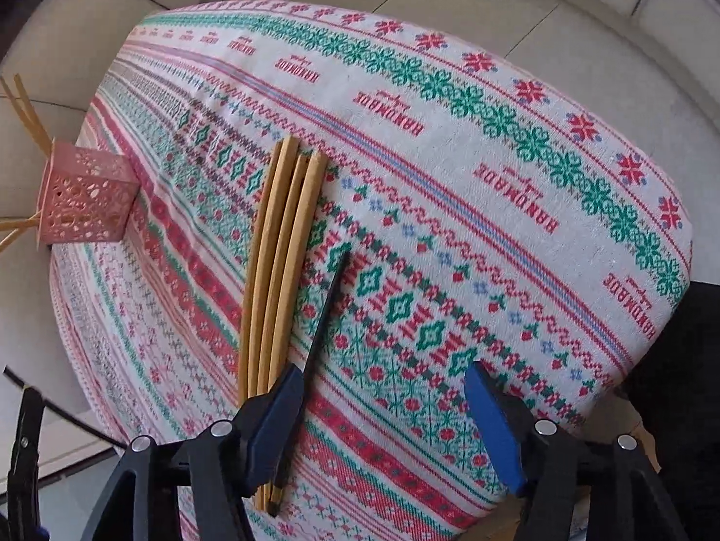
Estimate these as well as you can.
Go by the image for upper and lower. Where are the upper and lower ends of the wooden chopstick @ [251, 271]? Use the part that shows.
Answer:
[278, 141] and [242, 404]
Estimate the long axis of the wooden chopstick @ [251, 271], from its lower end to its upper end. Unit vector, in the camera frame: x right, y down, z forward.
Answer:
(0.19, -0.98, -0.09)
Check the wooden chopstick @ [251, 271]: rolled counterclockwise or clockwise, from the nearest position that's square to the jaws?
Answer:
Clockwise
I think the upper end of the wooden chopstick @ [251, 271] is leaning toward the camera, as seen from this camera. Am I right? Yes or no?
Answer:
Yes
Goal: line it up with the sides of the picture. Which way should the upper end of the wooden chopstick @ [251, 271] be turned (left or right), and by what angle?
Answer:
Turn it 8 degrees left
